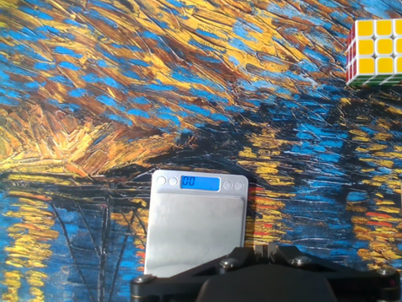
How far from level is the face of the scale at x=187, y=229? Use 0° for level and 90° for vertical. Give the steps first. Normal (right, down, forward): [-0.20, -0.07, -0.98]
Up: [-0.19, -0.02, -0.98]
Result: 3 deg.
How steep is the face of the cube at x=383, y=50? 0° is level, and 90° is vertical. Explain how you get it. Normal (right, down, forward): [-0.20, -0.03, -0.98]
Up: [-0.19, -0.02, -0.98]
Result: 1 deg.
